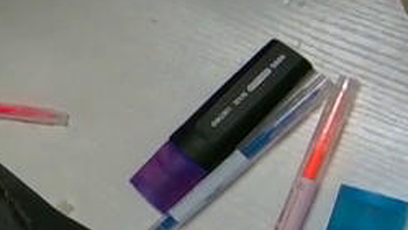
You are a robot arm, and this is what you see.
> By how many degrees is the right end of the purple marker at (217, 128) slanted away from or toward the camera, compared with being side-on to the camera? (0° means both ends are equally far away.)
toward the camera by 3 degrees
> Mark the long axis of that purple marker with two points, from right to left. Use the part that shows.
(297, 54) and (143, 196)
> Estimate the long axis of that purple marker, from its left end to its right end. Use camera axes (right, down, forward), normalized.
(0.70, -0.72, -0.04)
